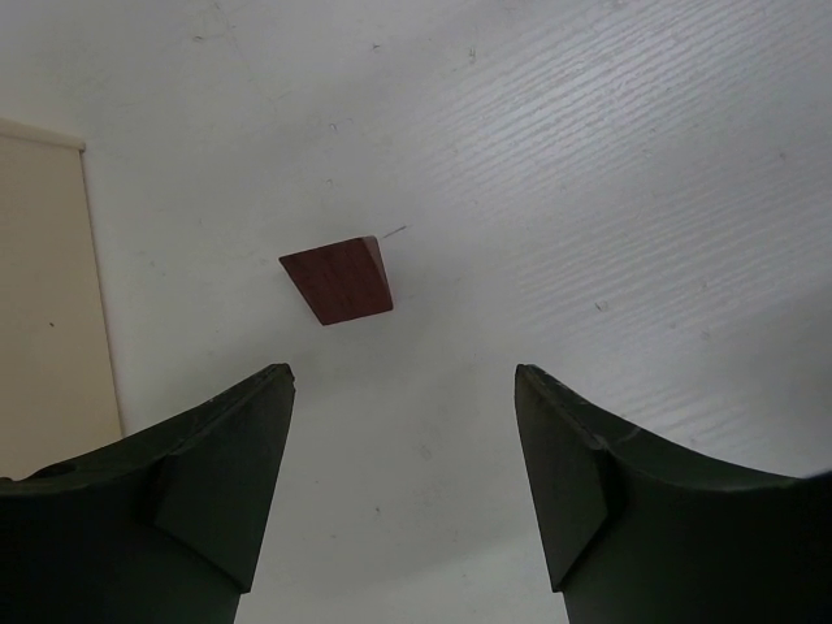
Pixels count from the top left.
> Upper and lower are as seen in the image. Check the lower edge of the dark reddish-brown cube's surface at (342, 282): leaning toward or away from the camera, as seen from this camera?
Away
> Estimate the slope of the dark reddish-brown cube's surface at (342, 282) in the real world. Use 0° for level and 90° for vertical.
43 degrees
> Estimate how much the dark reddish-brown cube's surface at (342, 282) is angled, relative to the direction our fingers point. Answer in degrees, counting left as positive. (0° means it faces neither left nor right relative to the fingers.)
-7
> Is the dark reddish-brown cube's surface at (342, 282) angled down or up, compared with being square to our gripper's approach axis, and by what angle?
Down by 1 degree
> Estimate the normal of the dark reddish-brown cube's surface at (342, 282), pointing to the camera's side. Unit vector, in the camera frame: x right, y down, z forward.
[0.12, 0.77, -0.63]
